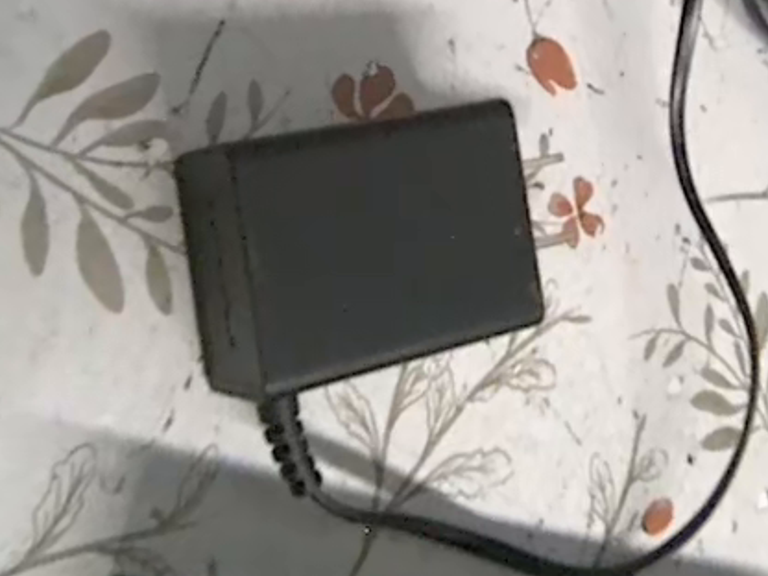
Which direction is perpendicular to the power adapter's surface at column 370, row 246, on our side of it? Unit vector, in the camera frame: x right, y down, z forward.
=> [0.45, 0.01, -0.89]
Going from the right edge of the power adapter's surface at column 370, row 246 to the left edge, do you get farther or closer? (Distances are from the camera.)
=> Closer
